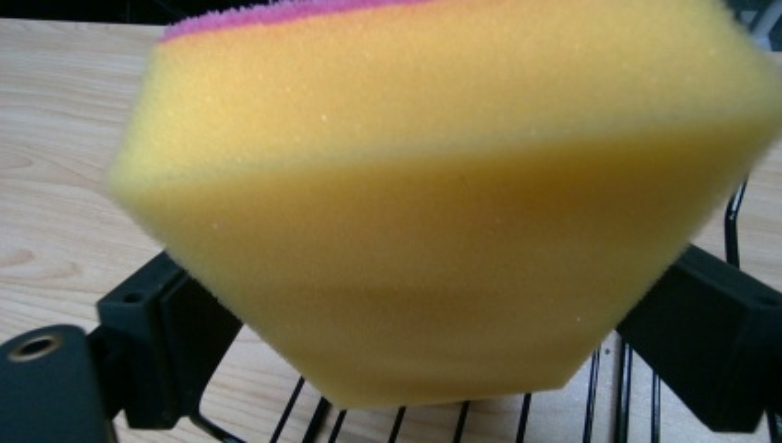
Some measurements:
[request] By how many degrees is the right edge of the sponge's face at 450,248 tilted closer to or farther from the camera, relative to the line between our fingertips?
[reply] 3° farther from the camera
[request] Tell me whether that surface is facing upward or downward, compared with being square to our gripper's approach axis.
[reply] downward
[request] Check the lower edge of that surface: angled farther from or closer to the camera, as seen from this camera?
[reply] farther from the camera
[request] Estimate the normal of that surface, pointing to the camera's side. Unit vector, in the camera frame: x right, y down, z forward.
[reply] [0.05, 0.79, -0.61]
